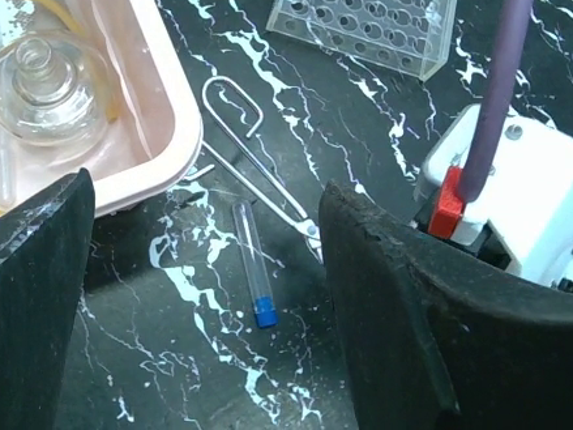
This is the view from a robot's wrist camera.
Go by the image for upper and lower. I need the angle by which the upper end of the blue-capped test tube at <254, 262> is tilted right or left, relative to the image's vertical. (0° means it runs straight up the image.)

12° left

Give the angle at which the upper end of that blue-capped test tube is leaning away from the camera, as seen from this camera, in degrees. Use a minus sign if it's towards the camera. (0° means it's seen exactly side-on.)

7

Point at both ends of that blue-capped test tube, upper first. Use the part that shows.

<240, 200> and <268, 327>

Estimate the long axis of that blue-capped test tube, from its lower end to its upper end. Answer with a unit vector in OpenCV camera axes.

(-0.23, -0.96, 0.19)

